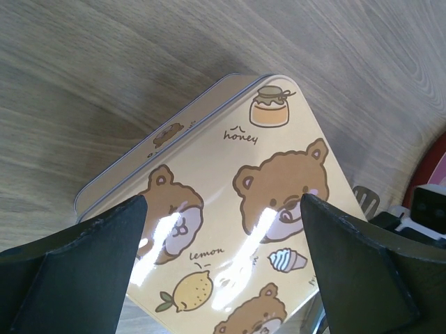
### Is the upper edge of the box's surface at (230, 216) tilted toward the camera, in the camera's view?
Yes

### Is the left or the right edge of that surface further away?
Right

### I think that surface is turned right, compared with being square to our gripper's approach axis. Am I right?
Yes

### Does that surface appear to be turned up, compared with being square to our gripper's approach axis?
Yes

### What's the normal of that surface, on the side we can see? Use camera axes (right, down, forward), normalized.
x=0.38, y=0.25, z=-0.89

